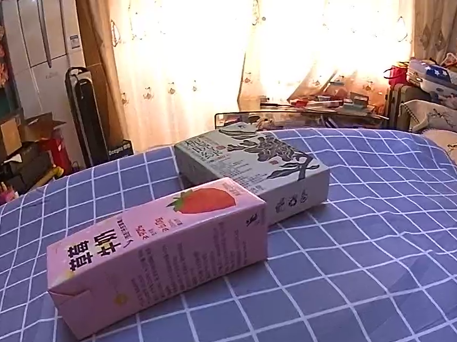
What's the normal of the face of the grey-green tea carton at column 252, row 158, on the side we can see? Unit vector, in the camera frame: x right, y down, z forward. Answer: x=-0.10, y=-0.86, z=-0.50
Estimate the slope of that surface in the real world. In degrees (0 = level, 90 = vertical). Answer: 8 degrees
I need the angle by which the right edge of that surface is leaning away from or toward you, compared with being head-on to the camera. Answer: toward by 6 degrees
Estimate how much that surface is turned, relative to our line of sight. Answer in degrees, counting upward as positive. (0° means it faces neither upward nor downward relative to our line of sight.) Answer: 62
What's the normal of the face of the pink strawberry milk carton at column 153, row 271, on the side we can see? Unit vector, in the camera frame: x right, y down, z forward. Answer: x=0.44, y=0.25, z=-0.86
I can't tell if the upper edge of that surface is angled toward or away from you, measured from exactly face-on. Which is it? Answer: toward
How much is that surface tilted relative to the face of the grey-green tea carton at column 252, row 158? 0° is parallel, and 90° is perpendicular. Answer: 80 degrees
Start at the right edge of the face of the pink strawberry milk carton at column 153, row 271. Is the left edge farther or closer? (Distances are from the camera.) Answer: closer
